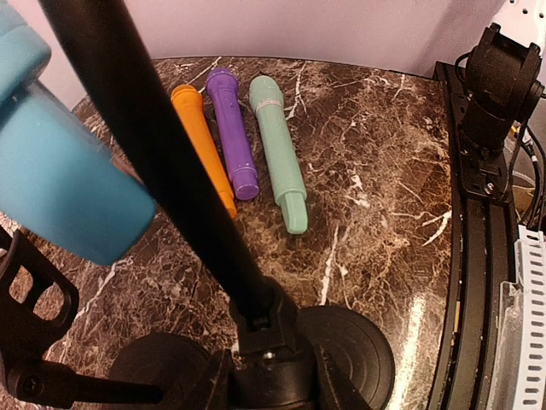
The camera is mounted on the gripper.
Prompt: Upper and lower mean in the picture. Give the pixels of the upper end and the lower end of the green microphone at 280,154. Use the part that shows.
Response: 259,76 and 299,234

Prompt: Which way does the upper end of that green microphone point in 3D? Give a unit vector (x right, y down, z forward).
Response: (-0.17, -0.84, 0.52)

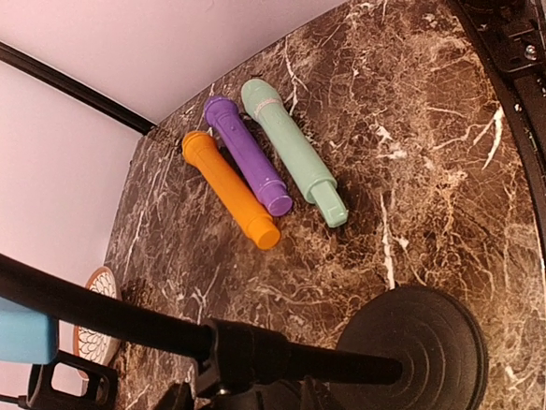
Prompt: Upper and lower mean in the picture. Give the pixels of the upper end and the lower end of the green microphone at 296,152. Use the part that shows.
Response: 247,81 and 340,225

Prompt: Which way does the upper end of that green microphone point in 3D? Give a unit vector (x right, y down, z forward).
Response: (-0.34, -0.72, 0.61)

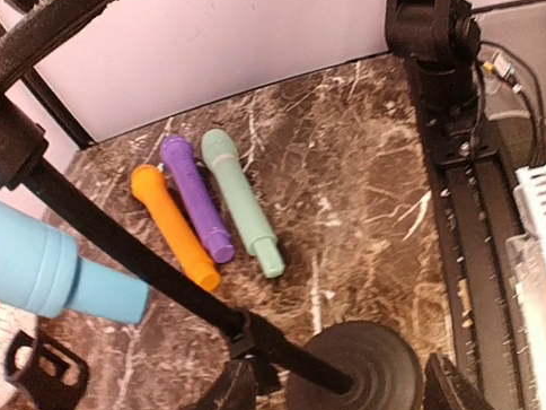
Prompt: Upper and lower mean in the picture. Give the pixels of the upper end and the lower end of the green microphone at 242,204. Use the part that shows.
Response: 209,131 and 277,276

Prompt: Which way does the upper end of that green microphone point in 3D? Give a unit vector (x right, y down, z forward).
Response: (-0.36, -0.66, 0.66)

